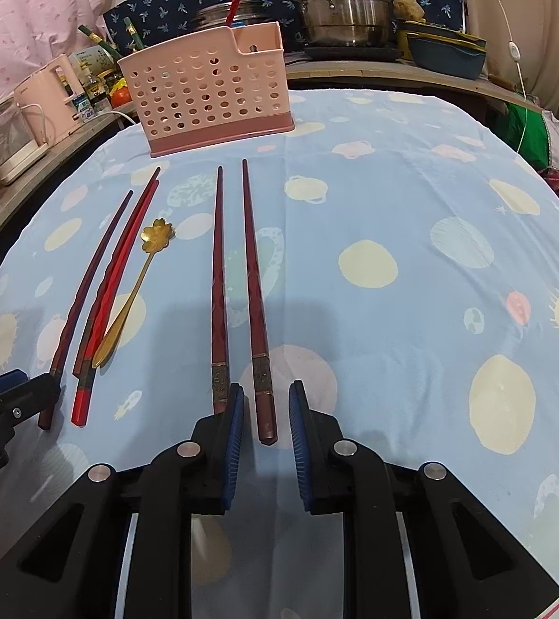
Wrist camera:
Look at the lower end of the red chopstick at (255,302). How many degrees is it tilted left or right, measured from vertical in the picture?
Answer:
5 degrees right.
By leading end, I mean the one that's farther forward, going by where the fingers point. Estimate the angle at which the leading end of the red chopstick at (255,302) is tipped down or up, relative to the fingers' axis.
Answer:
41 degrees up.
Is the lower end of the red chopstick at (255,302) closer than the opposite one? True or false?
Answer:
True.
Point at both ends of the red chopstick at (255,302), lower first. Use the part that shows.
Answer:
(268,445) and (244,159)
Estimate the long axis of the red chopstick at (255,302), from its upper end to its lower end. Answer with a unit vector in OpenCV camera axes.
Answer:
x=0.12, y=0.80, z=-0.58
